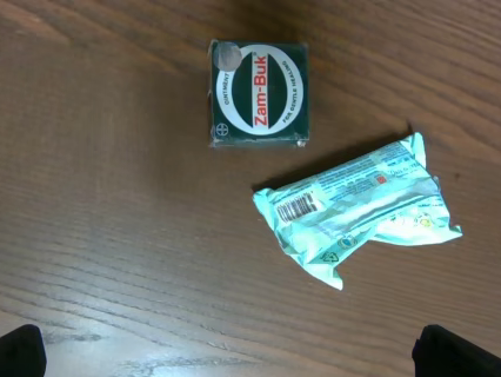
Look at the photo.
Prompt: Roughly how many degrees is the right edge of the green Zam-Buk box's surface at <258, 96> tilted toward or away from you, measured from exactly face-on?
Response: 12° away

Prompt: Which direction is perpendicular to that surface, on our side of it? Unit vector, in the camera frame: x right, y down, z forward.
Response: (0.19, -0.01, -0.98)

